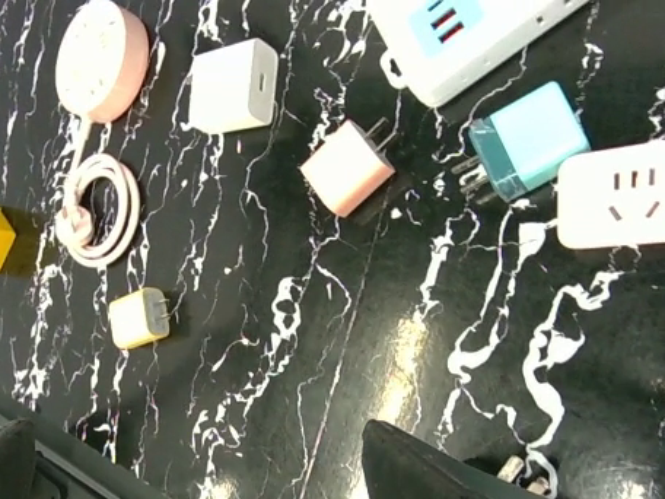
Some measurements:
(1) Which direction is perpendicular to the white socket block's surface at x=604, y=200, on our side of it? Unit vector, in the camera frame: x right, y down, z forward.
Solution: (-0.49, -0.07, -0.87)
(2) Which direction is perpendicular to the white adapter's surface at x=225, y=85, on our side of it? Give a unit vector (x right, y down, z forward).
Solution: (-0.46, -0.14, -0.88)
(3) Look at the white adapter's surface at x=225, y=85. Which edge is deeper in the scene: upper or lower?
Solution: Upper
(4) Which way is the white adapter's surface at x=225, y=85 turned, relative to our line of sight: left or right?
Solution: Left
